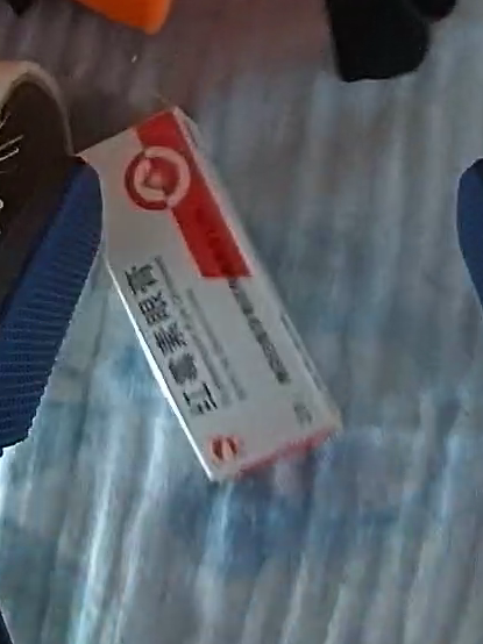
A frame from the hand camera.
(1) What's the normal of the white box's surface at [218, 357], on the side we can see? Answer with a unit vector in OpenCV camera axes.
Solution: [-0.08, -0.02, -1.00]
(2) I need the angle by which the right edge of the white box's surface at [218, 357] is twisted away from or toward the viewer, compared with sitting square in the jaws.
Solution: 1 deg toward
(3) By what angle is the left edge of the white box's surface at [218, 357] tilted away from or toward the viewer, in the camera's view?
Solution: 6 deg away
